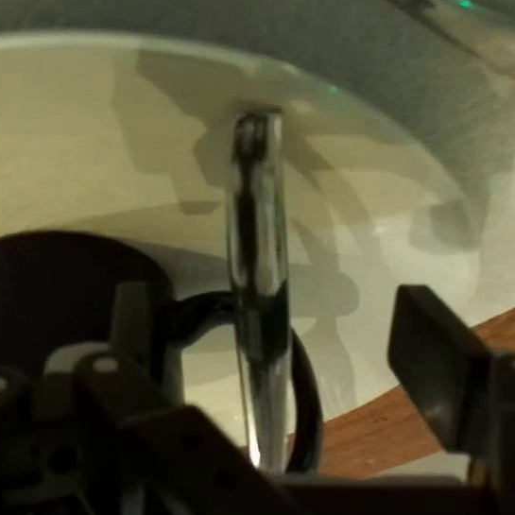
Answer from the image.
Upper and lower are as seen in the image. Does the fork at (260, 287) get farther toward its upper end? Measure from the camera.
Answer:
no
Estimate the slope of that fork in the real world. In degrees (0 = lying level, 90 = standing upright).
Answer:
45°
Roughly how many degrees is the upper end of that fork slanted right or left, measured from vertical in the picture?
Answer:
3° left
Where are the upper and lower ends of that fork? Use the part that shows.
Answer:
(251, 107) and (269, 472)
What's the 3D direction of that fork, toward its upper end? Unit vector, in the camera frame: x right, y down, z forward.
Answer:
x=-0.05, y=-0.98, z=-0.17
